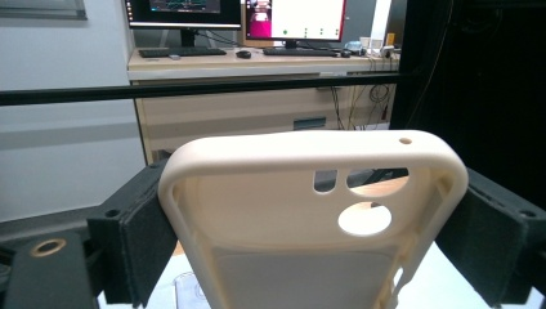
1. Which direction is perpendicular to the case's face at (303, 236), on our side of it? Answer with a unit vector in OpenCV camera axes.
x=0.03, y=0.50, z=-0.86
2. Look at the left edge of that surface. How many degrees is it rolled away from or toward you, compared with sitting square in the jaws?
Toward by 2°.
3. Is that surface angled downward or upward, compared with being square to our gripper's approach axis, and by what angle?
Down by 12°.
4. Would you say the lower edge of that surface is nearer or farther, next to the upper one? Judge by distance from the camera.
Farther.
